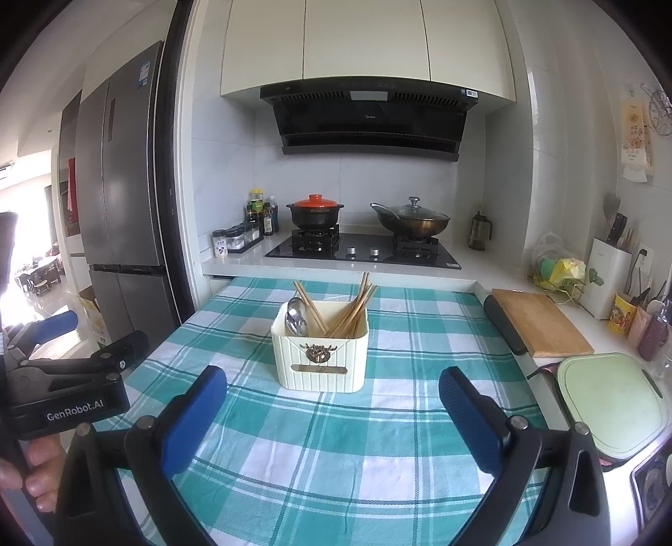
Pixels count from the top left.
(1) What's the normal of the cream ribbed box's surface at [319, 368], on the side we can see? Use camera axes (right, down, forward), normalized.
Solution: x=-0.05, y=0.37, z=-0.93
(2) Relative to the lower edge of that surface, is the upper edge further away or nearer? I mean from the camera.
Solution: nearer
